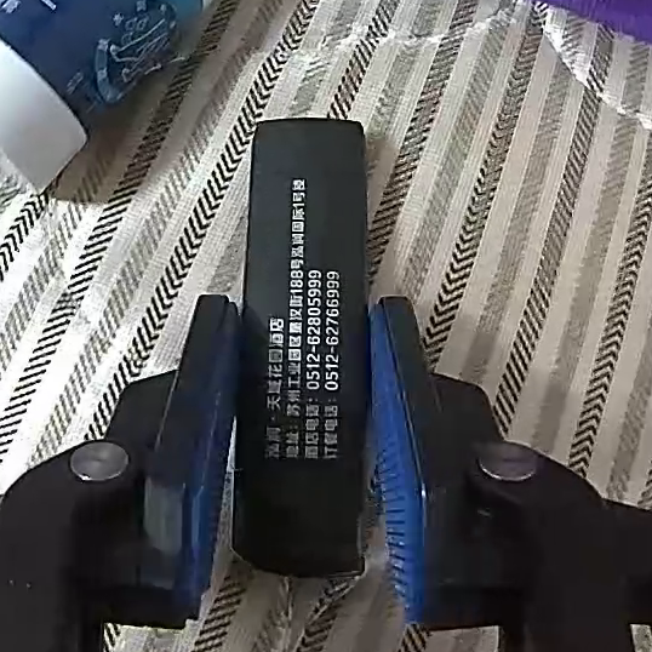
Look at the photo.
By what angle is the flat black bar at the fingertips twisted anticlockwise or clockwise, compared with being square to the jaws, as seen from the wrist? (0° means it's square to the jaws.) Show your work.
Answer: Ends: upper (310, 117); lower (297, 577)
Axis, lower to upper (right, down, forward): (0.02, -0.98, 0.22)
Fingers: (-0.03, -0.50, 0.87)
Result: 2 degrees clockwise.
